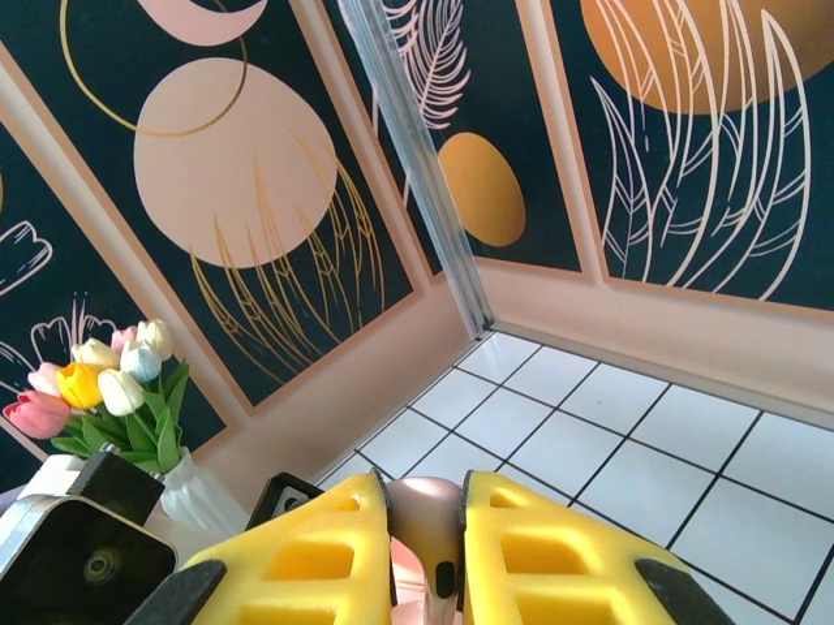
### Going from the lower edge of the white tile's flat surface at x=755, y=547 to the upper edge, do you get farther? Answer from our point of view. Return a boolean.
true

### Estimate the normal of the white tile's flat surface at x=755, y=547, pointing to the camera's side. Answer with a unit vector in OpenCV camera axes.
(-0.36, -0.81, -0.46)

